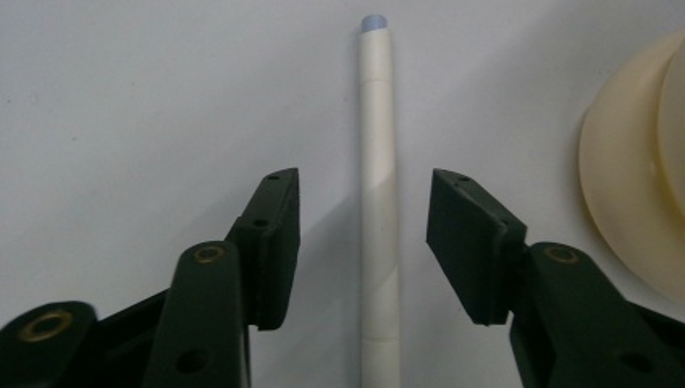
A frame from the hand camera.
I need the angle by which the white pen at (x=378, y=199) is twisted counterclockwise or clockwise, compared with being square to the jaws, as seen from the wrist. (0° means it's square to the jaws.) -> 0°
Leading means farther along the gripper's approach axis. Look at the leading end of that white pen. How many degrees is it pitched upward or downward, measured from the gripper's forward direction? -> Up by 65°
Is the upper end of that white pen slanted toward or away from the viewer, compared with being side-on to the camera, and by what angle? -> Away by 8°
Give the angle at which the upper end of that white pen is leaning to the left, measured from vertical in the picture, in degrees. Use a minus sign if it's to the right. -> 1
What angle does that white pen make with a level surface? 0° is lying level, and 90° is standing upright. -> 2°
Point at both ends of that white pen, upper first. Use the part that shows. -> (x=375, y=15) and (x=382, y=387)
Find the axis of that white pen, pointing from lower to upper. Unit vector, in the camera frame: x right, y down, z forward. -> x=-0.01, y=-0.99, z=0.12
